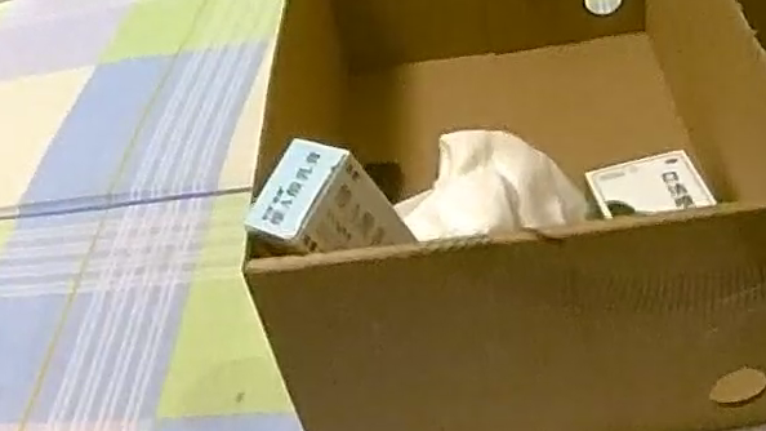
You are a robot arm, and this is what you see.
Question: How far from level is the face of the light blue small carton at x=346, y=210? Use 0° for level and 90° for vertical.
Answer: 84°.

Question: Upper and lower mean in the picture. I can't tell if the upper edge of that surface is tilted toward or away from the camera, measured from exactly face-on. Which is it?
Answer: Toward the camera.

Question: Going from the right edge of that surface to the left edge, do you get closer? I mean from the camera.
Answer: Yes.

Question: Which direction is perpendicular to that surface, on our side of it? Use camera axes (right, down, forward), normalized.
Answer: (0.77, 0.21, -0.60)

